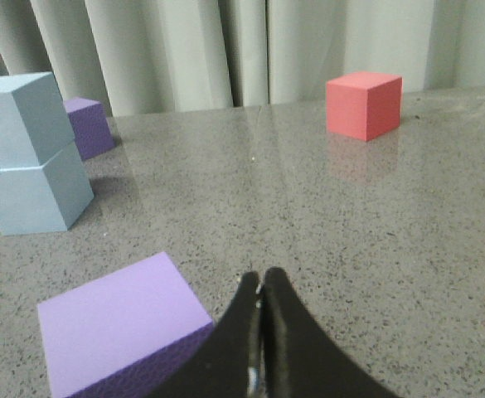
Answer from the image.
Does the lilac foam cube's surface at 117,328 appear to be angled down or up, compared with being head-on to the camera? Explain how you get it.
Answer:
Normal (right, down, forward): x=-0.12, y=-0.87, z=-0.48
Result: Up.
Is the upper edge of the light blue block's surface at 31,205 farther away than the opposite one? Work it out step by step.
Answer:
Normal (right, down, forward): x=-0.08, y=0.48, z=-0.87
Result: No.
